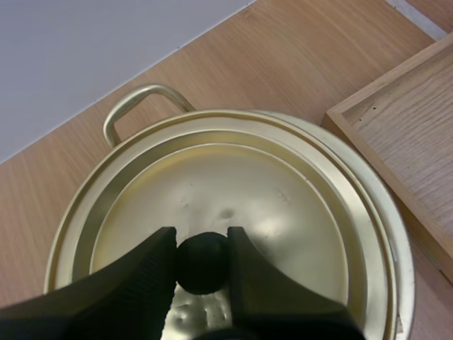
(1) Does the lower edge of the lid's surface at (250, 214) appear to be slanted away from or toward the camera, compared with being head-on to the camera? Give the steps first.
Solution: Normal (right, down, forward): [-0.13, -0.35, -0.93]
Result: toward the camera
